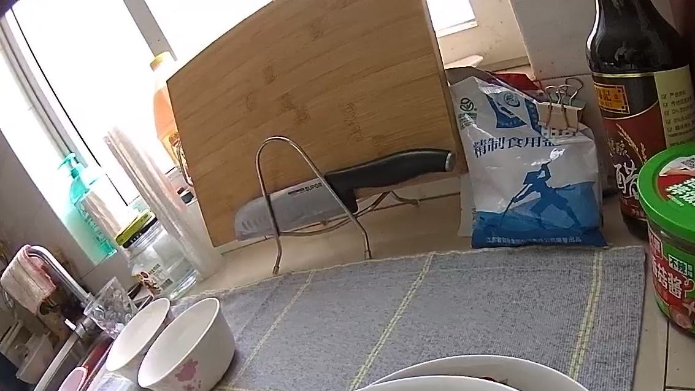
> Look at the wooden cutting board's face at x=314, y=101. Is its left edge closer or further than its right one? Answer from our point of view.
Further.
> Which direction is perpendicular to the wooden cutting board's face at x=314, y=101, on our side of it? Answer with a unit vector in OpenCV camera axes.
x=-0.56, y=0.20, z=-0.81
